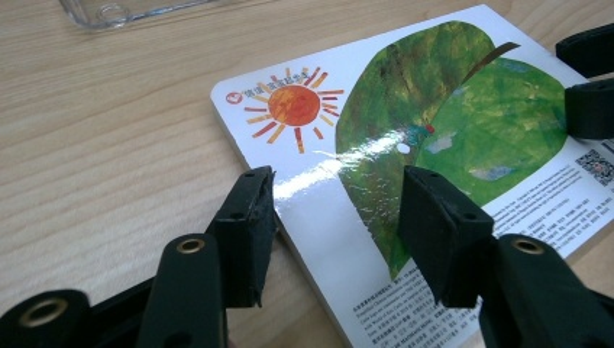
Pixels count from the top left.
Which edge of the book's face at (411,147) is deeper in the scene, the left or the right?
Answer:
Right
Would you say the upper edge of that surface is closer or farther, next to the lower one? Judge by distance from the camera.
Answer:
Farther
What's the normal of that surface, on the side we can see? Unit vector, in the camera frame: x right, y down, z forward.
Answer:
[0.10, -0.48, -0.87]
